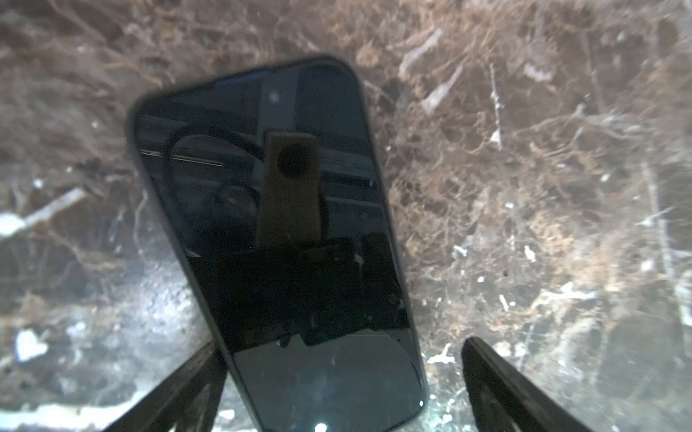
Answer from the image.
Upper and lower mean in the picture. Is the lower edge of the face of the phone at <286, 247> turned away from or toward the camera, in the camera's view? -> Away from the camera.
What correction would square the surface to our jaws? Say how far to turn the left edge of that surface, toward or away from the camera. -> Turn it away from the camera by 13 deg.
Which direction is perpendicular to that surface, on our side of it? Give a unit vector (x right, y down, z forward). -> [0.24, 0.14, -0.96]
